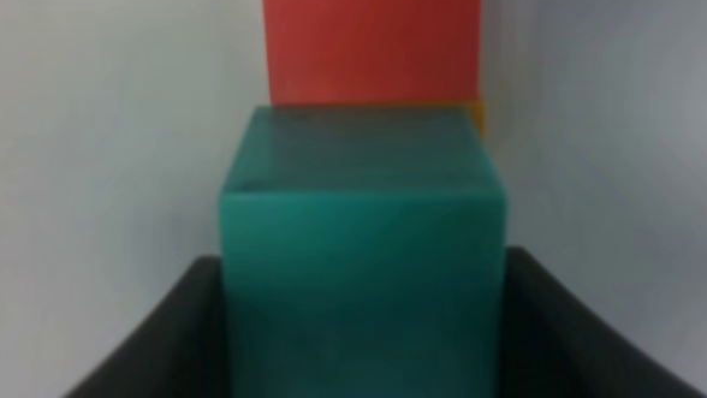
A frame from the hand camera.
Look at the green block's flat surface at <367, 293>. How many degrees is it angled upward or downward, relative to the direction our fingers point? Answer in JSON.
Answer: {"direction": "up", "degrees": 6}
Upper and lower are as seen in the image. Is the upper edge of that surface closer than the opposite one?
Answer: Yep
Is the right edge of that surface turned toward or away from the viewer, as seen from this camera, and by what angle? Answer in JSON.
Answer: {"direction": "away", "degrees": 5}
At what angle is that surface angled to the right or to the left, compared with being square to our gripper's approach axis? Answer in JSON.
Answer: {"direction": "none", "degrees": 0}
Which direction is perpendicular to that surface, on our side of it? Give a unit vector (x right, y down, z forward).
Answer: (0.06, 0.40, -0.92)
